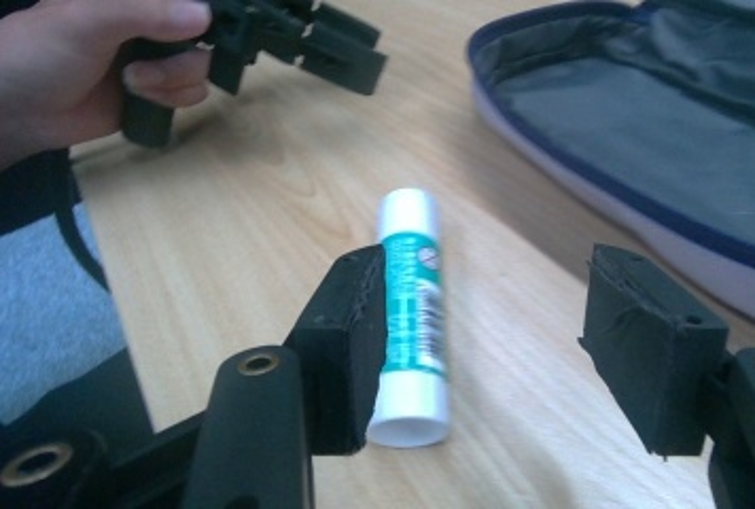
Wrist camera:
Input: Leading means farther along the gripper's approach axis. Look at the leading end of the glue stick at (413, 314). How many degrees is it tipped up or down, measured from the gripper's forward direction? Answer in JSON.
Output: {"direction": "up", "degrees": 33}
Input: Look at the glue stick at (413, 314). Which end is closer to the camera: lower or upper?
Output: the lower end
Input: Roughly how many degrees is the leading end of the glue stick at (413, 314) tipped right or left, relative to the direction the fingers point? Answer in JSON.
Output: {"direction": "left", "degrees": 4}
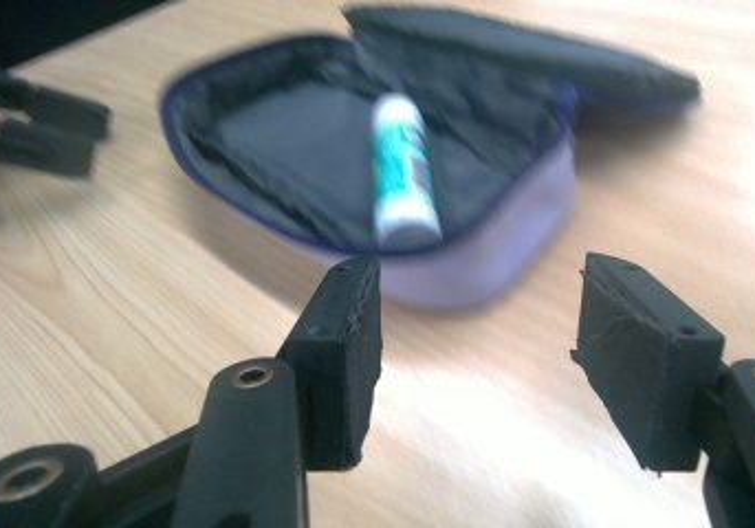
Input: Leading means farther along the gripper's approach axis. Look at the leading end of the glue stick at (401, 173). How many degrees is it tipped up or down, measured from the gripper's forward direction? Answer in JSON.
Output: {"direction": "up", "degrees": 26}
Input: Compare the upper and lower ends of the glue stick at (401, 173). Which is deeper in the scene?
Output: the upper end
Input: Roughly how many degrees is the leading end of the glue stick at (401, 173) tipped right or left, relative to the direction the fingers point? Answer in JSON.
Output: {"direction": "left", "degrees": 6}
